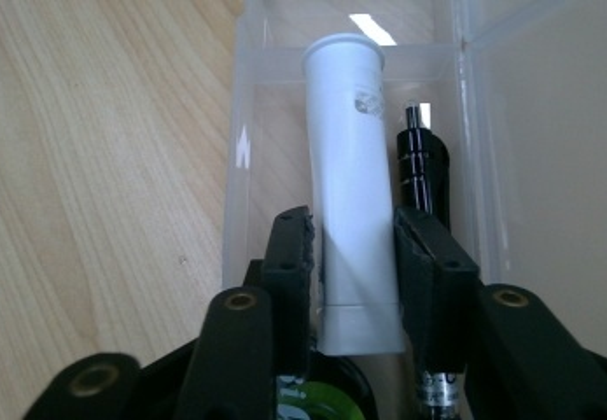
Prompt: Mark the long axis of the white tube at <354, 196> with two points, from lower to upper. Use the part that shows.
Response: <363, 354> and <344, 34>

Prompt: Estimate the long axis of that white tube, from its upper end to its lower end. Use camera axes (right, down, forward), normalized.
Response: x=0.03, y=0.98, z=-0.19

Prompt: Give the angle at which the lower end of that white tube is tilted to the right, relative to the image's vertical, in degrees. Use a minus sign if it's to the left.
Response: 4

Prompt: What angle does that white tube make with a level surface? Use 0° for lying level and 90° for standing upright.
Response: 0°

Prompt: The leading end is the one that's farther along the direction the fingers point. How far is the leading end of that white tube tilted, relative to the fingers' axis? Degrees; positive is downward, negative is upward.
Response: -61

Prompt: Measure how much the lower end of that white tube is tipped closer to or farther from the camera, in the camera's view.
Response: 15° closer

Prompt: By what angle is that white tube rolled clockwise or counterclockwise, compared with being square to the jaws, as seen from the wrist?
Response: 3° CCW

